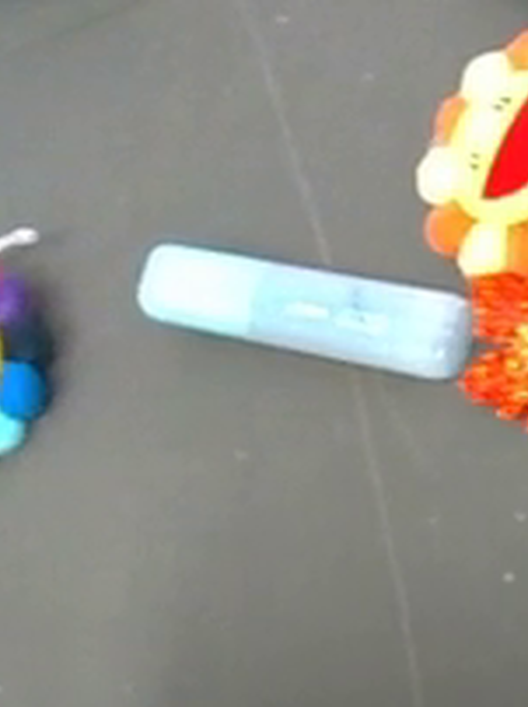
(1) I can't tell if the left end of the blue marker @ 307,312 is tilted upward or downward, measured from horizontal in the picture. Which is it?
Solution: up
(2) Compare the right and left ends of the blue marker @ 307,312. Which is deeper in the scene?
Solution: left
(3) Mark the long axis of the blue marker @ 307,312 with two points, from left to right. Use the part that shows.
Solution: 139,281 and 470,342
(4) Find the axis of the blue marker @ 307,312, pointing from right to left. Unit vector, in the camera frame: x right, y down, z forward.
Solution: (-0.74, -0.13, 0.66)
